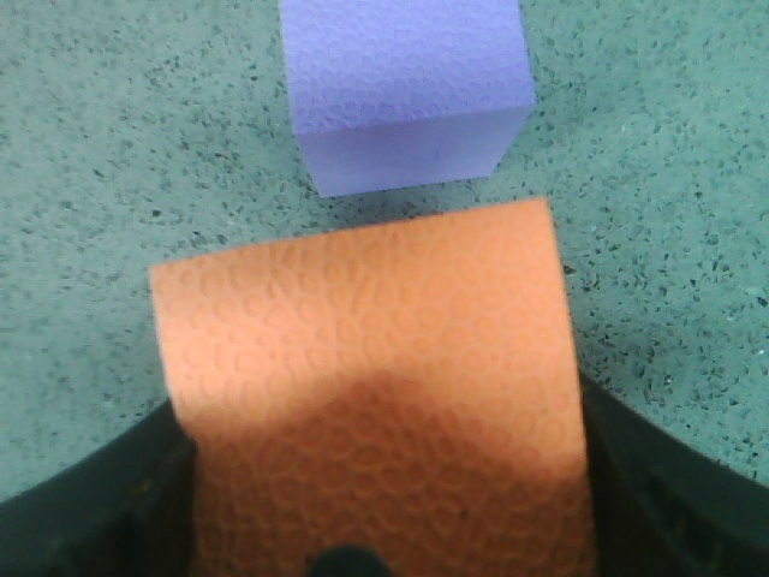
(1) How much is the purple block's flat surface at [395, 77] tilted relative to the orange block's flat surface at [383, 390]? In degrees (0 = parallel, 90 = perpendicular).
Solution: 5°
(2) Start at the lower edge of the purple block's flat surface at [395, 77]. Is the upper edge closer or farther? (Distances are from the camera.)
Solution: Farther
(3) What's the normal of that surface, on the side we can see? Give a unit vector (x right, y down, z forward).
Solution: (-0.02, -0.11, -0.99)
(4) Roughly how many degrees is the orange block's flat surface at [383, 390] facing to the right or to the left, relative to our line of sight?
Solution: 0°
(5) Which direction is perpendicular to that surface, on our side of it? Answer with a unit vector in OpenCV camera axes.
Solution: (0.01, -0.04, -1.00)
